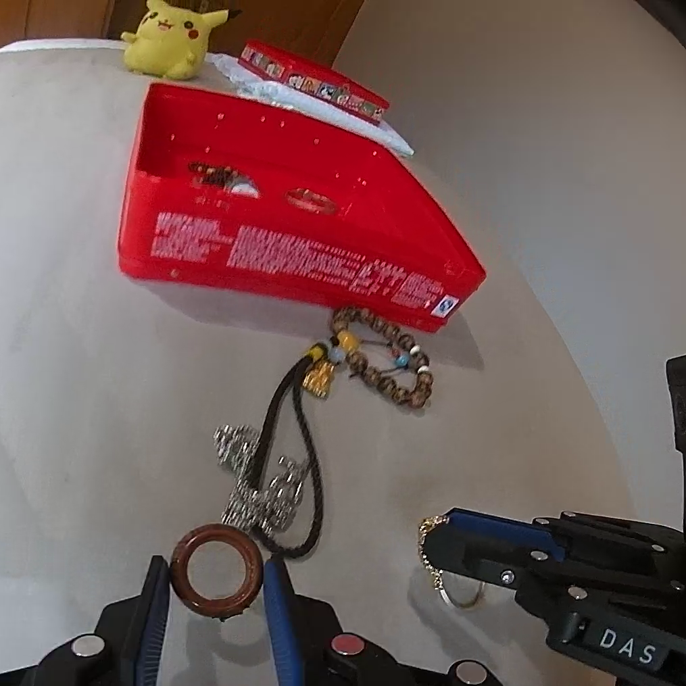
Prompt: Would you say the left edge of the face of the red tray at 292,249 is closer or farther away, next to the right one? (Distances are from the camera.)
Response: closer

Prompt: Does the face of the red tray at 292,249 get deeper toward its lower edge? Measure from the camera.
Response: yes

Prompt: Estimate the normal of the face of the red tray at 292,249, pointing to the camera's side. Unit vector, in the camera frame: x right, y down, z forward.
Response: x=0.26, y=0.75, z=-0.61

